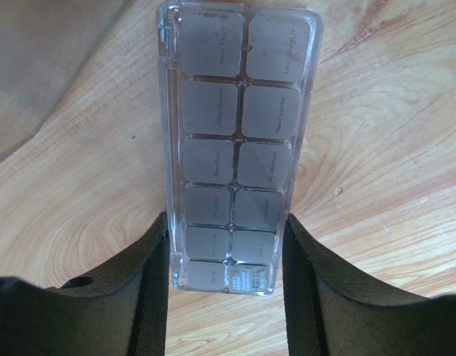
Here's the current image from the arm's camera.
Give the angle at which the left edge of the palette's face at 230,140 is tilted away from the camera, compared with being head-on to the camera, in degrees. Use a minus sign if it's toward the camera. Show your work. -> Normal (right, down, forward): x=-0.01, y=0.49, z=-0.87
Result: 0
